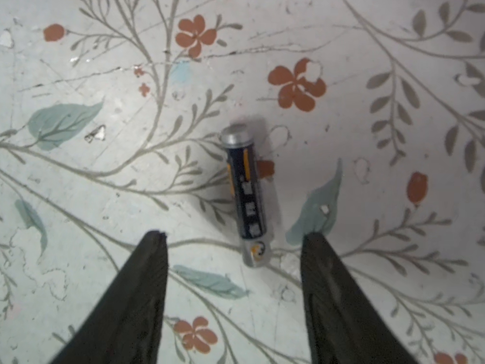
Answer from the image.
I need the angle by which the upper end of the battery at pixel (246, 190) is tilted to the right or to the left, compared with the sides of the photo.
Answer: 9° to the left.
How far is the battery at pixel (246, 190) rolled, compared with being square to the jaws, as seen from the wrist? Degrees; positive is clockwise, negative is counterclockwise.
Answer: -9
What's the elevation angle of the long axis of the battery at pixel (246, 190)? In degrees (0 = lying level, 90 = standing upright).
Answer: 1°.
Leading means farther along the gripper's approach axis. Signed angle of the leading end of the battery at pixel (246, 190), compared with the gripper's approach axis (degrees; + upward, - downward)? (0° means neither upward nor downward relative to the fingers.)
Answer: 72
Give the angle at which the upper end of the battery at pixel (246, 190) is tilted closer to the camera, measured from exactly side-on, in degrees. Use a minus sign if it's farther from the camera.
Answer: 29
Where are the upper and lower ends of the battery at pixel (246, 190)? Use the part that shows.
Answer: (236, 123) and (258, 266)
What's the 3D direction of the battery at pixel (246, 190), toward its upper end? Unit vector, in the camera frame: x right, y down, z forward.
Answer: [-0.15, -0.88, -0.45]
